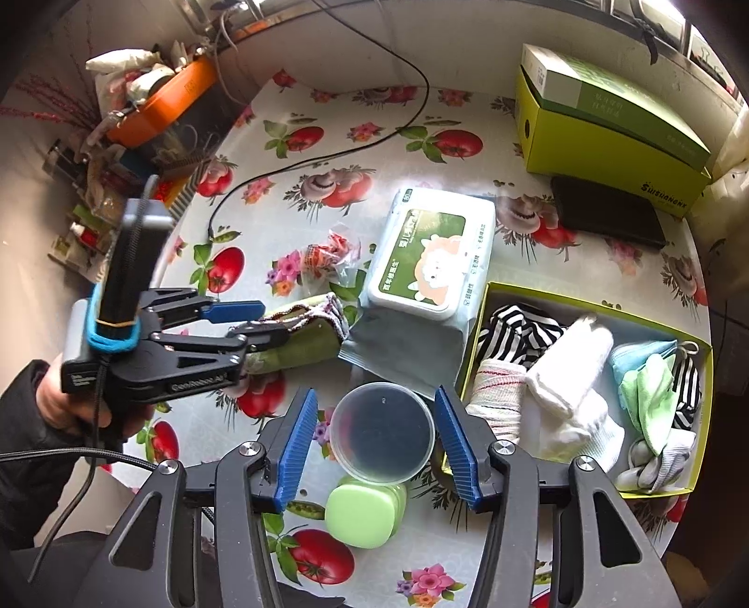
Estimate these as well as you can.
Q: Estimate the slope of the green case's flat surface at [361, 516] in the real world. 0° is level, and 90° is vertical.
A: 1 deg
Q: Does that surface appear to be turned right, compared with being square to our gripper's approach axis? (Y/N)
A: N
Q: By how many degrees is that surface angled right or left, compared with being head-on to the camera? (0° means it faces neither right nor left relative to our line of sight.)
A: left by 15 deg
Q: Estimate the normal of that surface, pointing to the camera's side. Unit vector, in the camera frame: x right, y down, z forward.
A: x=-0.21, y=-0.39, z=-0.90
